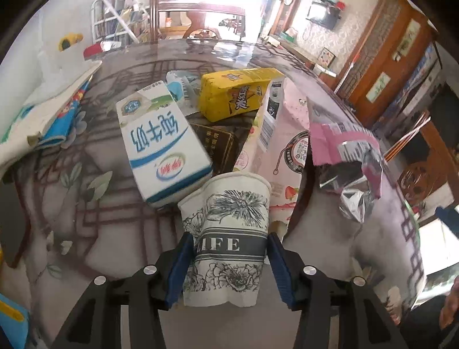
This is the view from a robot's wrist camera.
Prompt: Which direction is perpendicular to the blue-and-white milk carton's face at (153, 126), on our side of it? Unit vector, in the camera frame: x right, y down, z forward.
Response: (0.00, -0.40, -0.92)

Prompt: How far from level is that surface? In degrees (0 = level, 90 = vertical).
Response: 14 degrees

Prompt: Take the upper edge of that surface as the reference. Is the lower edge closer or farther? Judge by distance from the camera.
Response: closer

